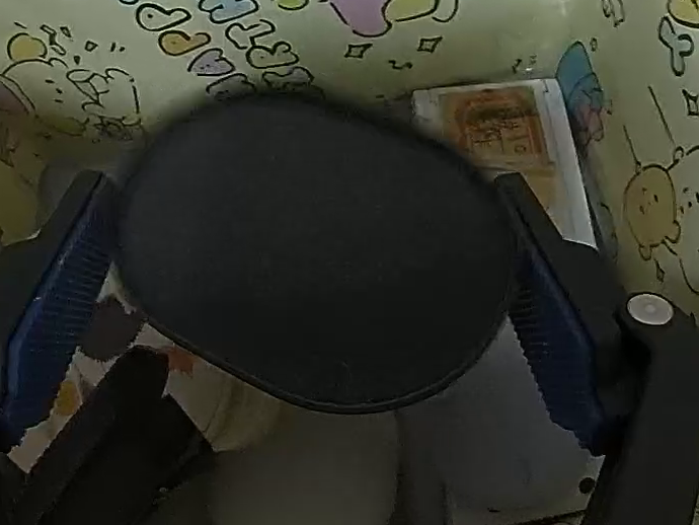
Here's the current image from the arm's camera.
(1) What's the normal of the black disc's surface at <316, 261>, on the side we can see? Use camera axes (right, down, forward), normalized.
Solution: [-0.08, -0.28, -0.96]
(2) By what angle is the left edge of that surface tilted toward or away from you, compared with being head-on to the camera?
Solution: 8° away.
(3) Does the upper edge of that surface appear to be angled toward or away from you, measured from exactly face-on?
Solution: Away.
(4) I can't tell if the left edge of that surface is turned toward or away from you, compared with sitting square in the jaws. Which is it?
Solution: Away.
